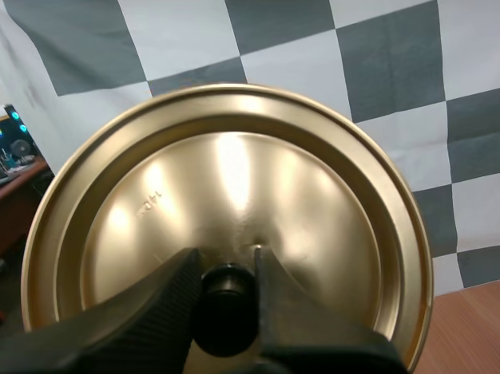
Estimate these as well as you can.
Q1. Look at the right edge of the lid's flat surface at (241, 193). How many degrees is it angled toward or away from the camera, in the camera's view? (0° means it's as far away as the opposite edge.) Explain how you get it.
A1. Normal (right, down, forward): [0.00, -0.04, -1.00]
Result: 1 degree toward

